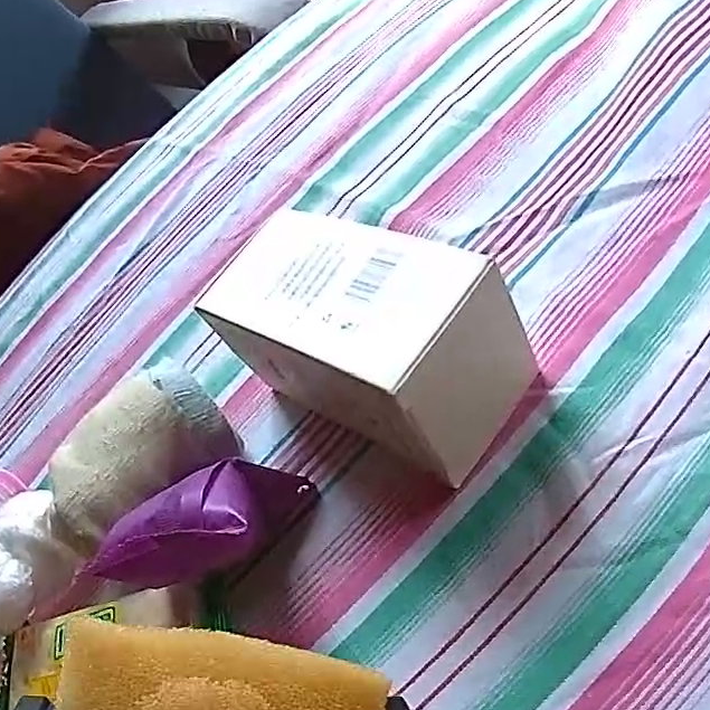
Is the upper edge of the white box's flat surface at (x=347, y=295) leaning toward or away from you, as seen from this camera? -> away from me
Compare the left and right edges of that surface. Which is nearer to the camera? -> the right edge
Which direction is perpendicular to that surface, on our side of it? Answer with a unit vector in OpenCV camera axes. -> x=-0.44, y=-0.58, z=-0.69
